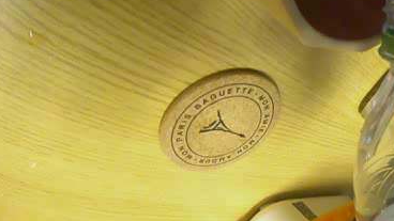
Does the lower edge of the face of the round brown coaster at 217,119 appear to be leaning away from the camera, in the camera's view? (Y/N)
Y
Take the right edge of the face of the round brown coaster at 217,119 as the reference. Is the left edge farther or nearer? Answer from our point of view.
Nearer.
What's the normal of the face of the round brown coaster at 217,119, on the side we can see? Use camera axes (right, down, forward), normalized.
x=0.45, y=0.57, z=-0.69
